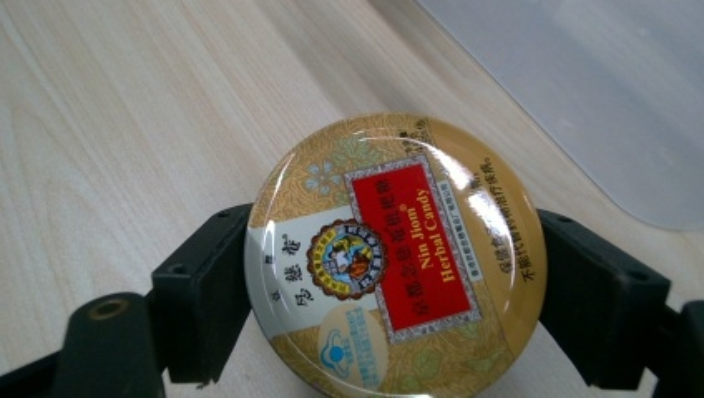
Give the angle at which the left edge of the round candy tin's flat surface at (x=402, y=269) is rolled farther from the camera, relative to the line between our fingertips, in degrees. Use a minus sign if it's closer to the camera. 0
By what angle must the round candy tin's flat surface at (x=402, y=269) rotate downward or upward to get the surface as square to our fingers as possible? Turn it downward by 34 degrees.
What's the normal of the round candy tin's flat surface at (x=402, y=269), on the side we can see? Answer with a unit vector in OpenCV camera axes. x=0.01, y=-0.27, z=-0.96
